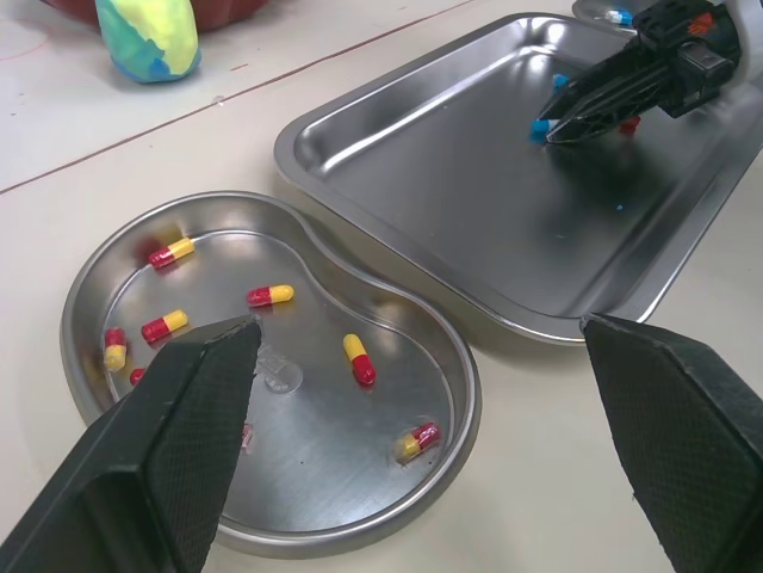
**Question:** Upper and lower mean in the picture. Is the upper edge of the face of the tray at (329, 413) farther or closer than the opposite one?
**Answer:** farther

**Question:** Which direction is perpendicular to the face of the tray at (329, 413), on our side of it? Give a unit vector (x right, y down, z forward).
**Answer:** x=0.00, y=-0.63, z=-0.77

